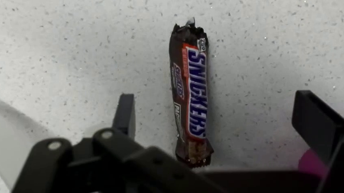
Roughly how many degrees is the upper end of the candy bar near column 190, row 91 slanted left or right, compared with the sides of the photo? 2° left.
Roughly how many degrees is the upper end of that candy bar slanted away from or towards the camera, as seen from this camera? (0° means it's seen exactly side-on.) 20° towards.
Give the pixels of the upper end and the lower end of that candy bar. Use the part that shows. column 187, row 17 and column 192, row 168
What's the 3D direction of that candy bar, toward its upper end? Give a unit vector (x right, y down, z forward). x=-0.05, y=-0.94, z=-0.34
